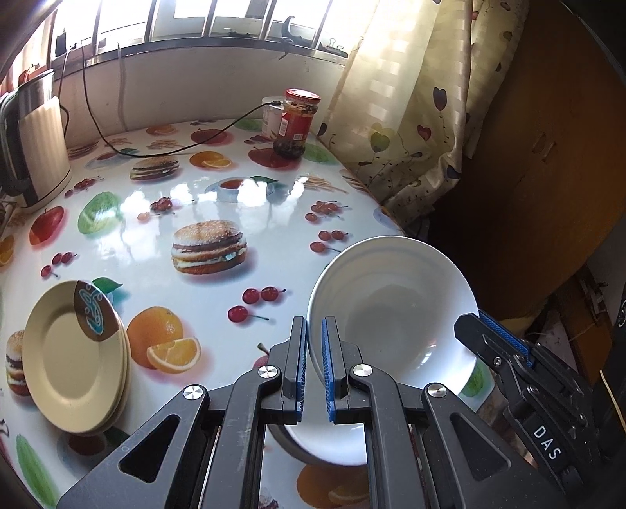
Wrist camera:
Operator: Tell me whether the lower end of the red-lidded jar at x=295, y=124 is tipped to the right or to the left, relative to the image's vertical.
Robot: left
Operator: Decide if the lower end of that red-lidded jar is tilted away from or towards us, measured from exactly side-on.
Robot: away
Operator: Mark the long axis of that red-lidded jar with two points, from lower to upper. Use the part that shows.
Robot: x=286, y=158 and x=305, y=90
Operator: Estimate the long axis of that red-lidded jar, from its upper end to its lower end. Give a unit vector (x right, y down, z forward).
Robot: (-0.27, 0.64, 0.72)
